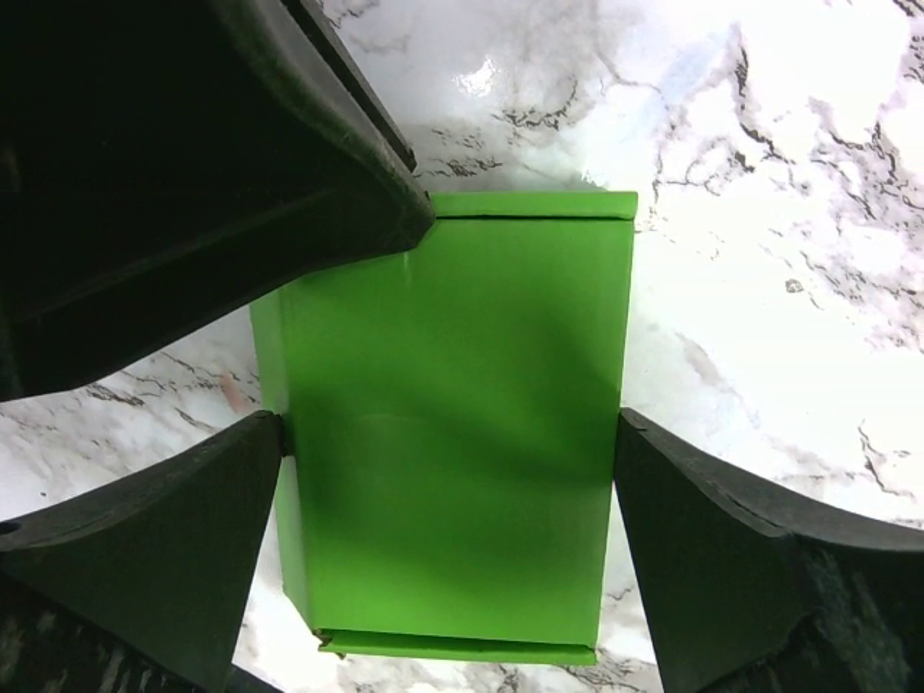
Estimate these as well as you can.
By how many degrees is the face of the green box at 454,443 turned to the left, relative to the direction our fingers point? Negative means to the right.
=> 4
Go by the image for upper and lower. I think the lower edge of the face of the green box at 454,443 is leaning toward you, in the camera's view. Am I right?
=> Nope.
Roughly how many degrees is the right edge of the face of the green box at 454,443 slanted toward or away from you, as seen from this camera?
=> Toward me by 5 deg.
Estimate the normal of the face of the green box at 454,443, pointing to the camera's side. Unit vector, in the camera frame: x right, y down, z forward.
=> (-0.06, 0.25, -0.97)
